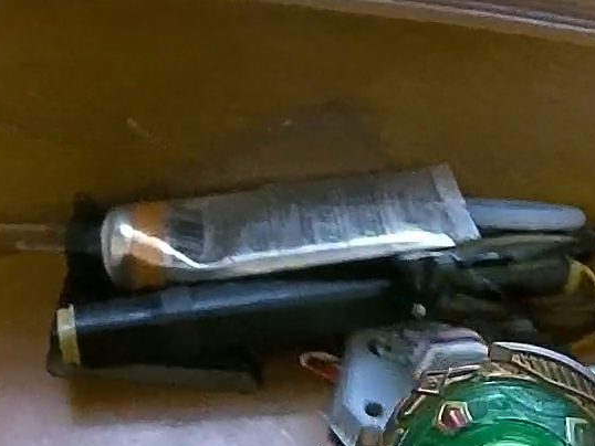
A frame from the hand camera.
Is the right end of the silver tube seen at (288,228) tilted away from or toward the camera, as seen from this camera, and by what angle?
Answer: 7° away from the camera
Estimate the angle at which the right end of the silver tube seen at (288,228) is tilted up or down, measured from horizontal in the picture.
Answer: 9° up
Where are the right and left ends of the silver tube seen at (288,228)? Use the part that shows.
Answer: (477,200) and (100,260)
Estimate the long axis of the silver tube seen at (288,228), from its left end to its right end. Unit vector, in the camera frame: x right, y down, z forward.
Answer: (0.98, -0.15, 0.13)
